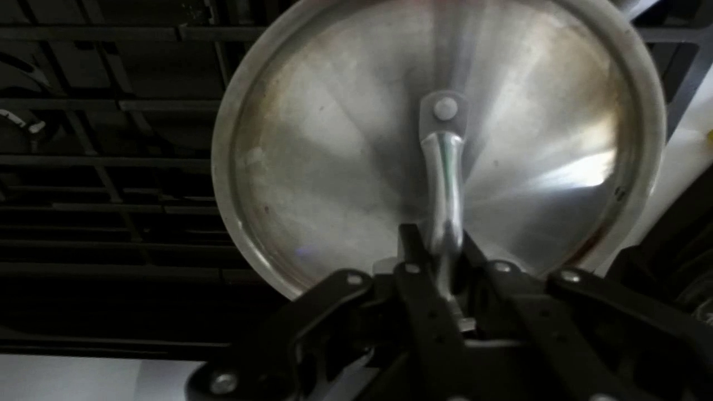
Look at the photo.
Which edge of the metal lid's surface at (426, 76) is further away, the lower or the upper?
the lower edge
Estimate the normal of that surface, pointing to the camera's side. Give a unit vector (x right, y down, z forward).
(-0.06, 0.50, -0.87)
